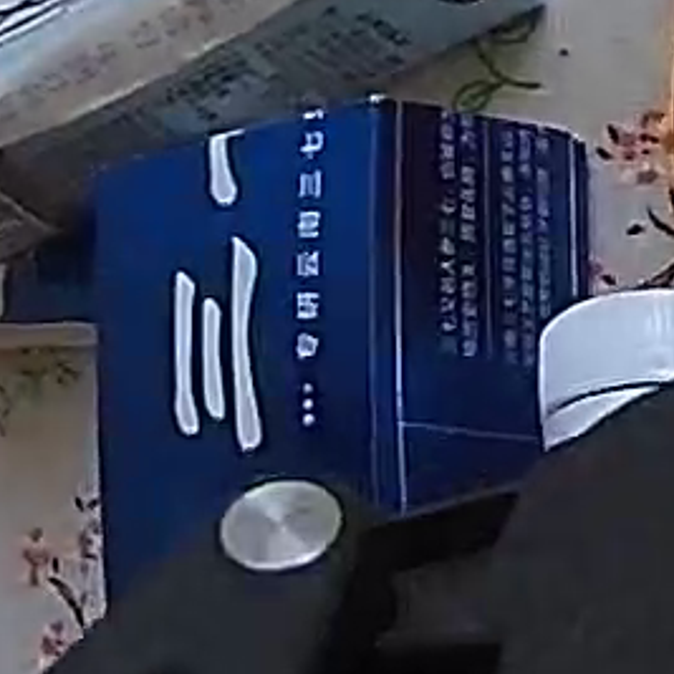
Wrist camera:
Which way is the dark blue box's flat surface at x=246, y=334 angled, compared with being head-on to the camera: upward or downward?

Up

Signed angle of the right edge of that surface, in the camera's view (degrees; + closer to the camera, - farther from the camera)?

45

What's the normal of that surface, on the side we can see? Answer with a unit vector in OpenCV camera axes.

x=-0.65, y=-0.12, z=-0.75

